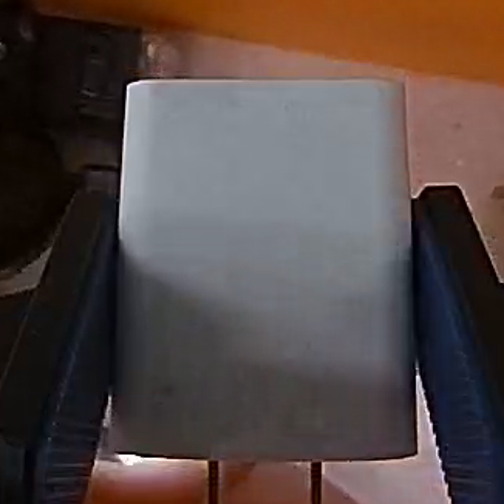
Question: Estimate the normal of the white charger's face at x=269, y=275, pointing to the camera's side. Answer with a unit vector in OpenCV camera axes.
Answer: [-0.06, -0.04, -1.00]

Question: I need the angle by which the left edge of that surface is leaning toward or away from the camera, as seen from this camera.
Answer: 2 deg away.

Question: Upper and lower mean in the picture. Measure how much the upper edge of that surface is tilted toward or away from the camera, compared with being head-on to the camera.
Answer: 1 deg away.

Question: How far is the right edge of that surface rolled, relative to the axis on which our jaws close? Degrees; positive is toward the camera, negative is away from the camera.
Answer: 3

